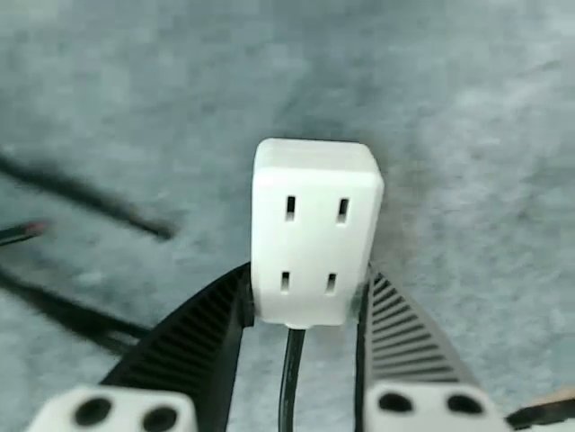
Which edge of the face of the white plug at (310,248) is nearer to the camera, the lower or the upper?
The upper edge
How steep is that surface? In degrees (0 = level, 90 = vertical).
7 deg
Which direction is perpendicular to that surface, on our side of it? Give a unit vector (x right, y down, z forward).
(-0.04, 0.57, -0.82)
